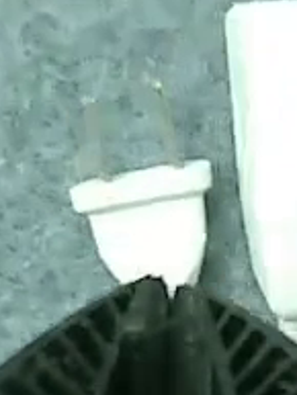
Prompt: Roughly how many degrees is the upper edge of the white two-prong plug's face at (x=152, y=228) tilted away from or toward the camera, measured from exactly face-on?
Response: 10 degrees toward the camera

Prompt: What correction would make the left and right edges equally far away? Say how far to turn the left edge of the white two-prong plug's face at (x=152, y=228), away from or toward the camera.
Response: turn it 3 degrees toward the camera

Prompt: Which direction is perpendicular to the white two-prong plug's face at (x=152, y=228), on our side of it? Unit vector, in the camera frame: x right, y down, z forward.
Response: (-0.06, 0.14, -0.99)

